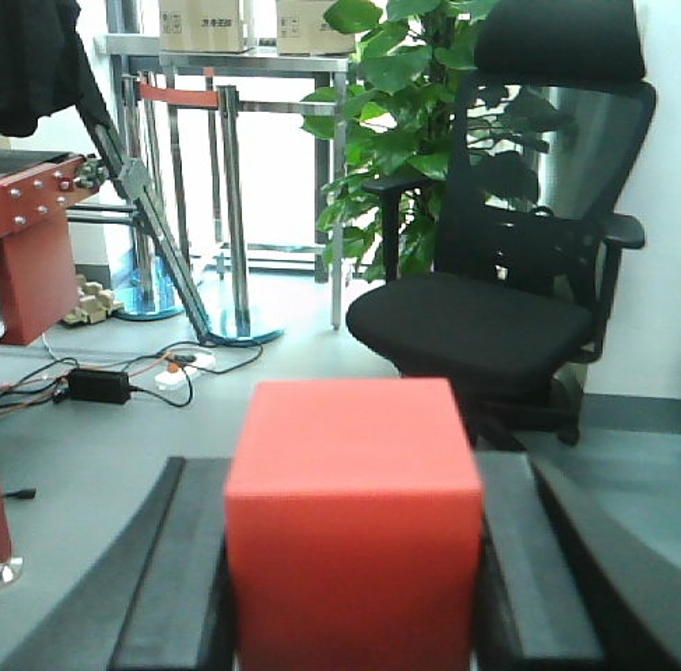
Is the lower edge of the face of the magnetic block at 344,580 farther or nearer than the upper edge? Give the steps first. Normal (right, down, forward): x=0.03, y=0.36, z=-0.93
Result: farther
